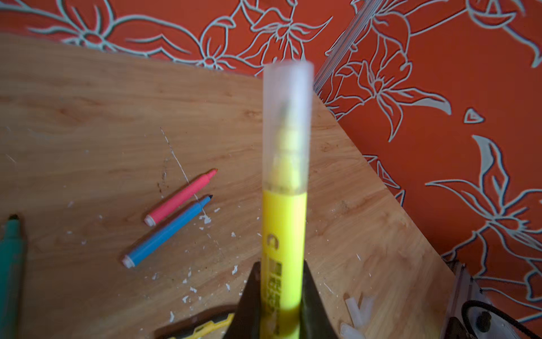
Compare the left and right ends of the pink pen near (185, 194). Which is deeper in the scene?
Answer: Right.
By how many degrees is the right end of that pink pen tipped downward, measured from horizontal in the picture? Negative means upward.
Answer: -38
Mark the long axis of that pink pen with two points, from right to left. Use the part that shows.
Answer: (217, 169) and (146, 224)
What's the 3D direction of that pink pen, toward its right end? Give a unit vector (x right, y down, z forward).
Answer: x=0.49, y=-0.51, z=0.71
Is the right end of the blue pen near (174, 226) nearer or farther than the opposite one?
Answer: Farther.
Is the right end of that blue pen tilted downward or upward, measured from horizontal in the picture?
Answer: Up.
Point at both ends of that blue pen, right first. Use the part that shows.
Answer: (212, 195) and (125, 266)
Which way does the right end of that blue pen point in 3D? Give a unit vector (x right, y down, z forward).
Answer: x=0.51, y=-0.47, z=0.72
